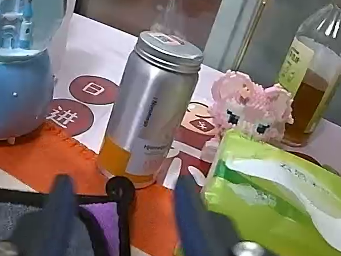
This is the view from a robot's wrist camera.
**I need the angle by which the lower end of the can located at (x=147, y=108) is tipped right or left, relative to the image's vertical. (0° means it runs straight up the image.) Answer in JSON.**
{"direction": "left", "degrees": 19}

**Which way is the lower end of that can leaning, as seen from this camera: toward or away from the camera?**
away

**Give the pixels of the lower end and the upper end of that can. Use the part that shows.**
(x=121, y=181) and (x=172, y=35)

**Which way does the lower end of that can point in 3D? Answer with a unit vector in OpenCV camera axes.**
(-0.33, 0.86, 0.40)

